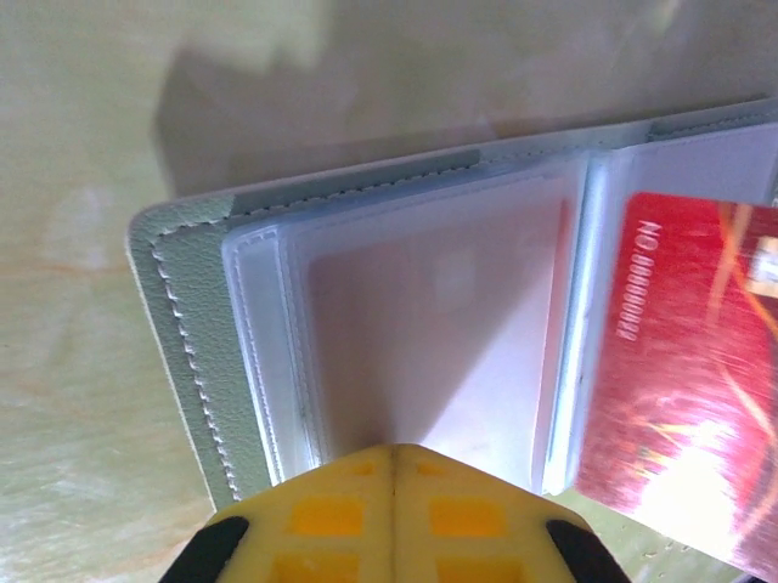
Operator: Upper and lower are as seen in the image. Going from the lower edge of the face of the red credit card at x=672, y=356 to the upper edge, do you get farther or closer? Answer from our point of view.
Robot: Closer
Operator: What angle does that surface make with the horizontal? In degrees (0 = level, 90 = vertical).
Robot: 57°
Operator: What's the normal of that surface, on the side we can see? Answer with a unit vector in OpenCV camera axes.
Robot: [-0.51, 0.35, -0.78]
